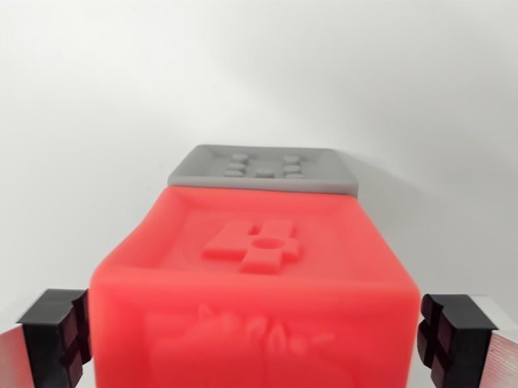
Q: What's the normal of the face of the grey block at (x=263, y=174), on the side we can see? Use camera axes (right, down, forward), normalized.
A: (0.05, -0.95, -0.30)
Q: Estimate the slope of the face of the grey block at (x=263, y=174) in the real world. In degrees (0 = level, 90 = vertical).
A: 89 deg.
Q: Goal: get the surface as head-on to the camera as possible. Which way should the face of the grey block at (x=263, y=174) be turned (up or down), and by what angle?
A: Turn it 76 deg down.
